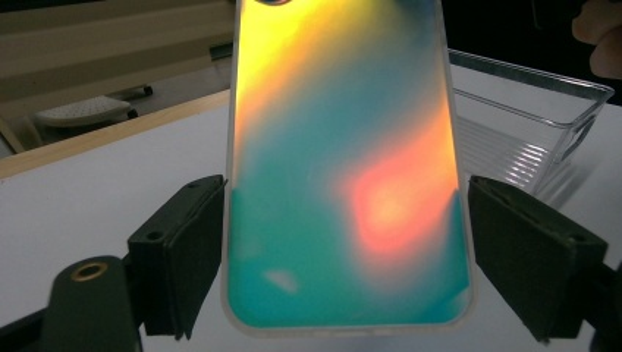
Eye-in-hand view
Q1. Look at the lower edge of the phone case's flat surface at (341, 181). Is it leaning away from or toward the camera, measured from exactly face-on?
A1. Toward

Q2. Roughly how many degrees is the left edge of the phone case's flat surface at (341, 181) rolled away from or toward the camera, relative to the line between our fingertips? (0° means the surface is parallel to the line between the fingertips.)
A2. Away by 3 degrees

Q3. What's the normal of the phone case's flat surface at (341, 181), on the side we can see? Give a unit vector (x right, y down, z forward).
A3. x=-0.04, y=-0.27, z=-0.96

